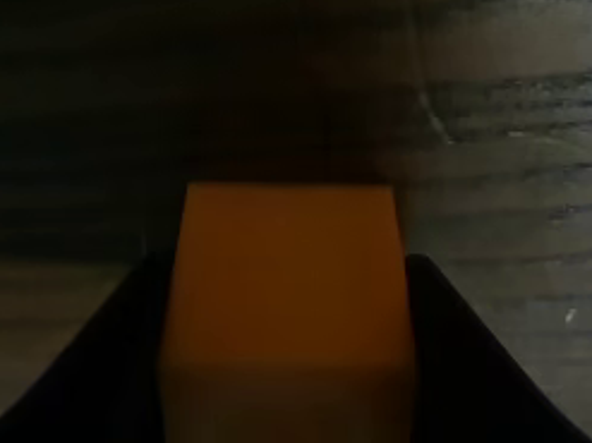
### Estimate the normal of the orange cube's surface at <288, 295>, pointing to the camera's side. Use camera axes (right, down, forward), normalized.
(0.03, -0.64, -0.77)

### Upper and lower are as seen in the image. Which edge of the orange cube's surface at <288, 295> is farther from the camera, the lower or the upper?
Upper

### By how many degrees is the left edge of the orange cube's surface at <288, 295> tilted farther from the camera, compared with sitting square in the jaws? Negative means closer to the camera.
-2

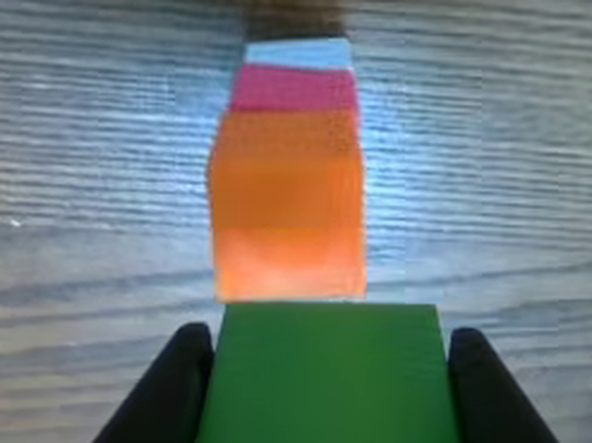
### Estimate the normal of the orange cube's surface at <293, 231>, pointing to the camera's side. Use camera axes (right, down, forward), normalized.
(-0.05, 0.38, -0.92)

